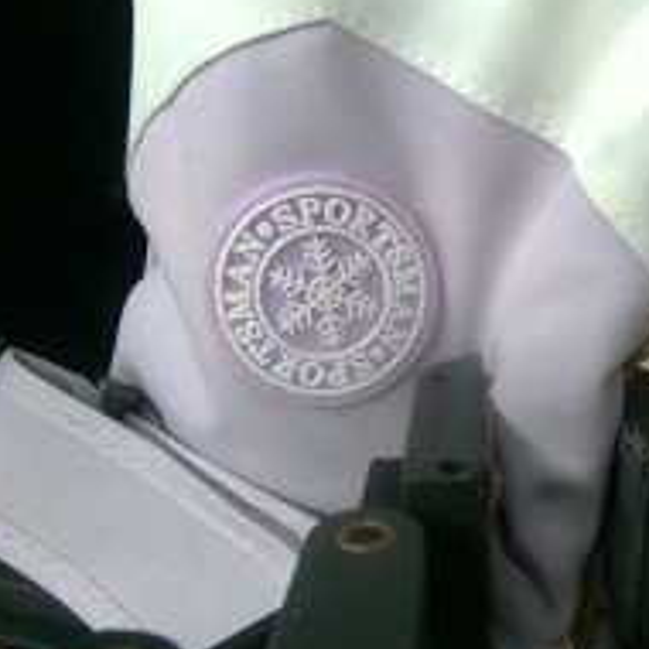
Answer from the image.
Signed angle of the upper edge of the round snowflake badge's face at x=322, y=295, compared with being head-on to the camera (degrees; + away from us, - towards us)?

-5

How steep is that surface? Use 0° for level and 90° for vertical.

49°.

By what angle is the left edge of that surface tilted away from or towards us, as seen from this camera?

Away from us by 16°.

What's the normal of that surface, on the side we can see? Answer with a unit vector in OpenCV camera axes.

[-0.28, 0.12, -0.95]

